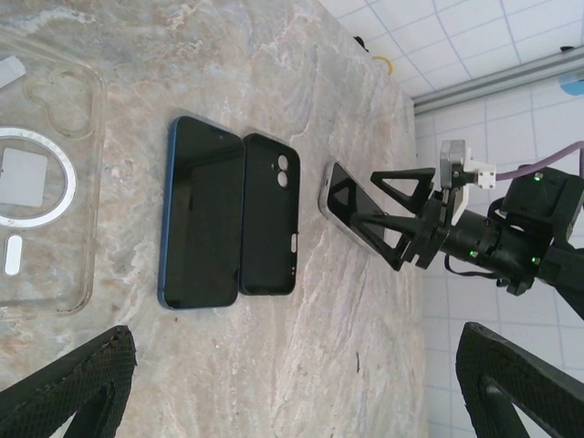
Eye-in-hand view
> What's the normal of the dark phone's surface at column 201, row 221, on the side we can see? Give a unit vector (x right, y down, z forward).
x=0.77, y=-0.07, z=-0.64
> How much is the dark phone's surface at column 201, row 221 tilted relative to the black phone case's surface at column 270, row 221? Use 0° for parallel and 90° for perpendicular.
3°.
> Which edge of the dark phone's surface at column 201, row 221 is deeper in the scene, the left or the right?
Right.
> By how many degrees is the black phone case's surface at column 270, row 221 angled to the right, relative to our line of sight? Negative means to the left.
49
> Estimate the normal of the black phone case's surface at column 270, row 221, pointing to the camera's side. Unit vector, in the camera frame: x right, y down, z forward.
x=0.79, y=-0.09, z=-0.60
